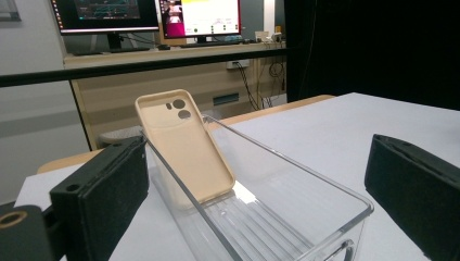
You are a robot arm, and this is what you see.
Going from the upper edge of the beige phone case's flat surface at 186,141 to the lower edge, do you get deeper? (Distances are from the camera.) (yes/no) No.
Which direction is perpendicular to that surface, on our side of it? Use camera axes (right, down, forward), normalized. x=0.17, y=-0.59, z=-0.79
